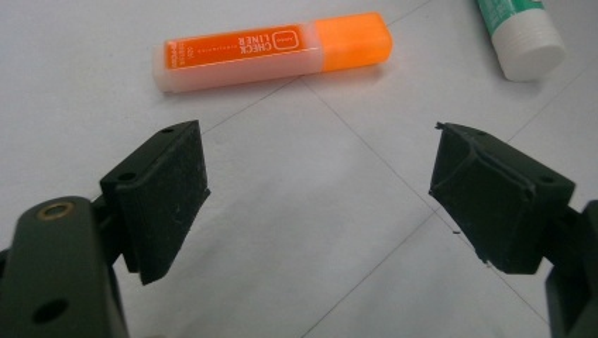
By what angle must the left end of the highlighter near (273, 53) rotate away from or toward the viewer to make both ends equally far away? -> Turn it away from the viewer by 6 degrees
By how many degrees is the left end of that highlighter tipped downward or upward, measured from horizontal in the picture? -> Down by 9 degrees
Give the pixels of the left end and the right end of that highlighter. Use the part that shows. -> (153, 72) and (391, 35)
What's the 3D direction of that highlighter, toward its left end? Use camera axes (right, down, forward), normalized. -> (-0.97, 0.19, -0.11)
